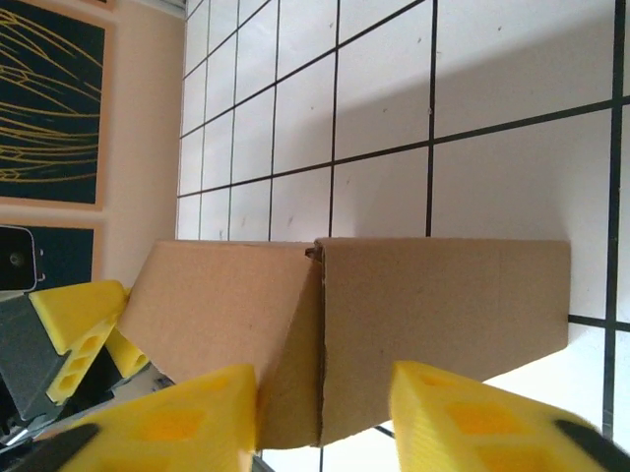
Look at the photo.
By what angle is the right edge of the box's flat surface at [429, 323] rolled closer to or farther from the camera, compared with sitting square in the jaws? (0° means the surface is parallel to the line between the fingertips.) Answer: Farther by 39°
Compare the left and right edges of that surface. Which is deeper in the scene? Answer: Right
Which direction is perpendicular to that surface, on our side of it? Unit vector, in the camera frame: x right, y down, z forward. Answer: [0.62, -0.03, -0.79]
